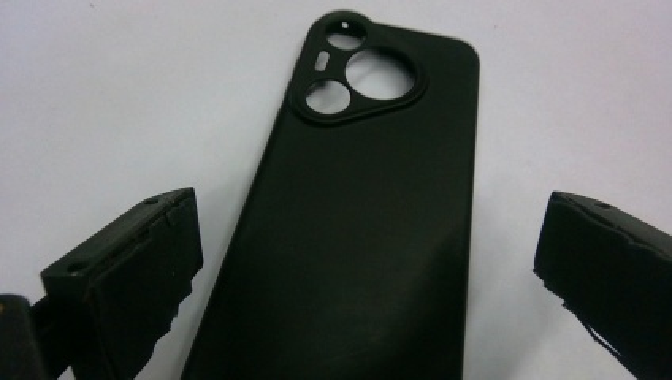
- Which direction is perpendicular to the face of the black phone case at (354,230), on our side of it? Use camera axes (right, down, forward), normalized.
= x=0.06, y=-0.41, z=-0.91
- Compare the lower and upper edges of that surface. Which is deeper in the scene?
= upper
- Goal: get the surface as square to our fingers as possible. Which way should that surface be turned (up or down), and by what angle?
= turn it down by 43 deg
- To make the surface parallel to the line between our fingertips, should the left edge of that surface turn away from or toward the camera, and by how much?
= turn it away from the camera by 3 deg
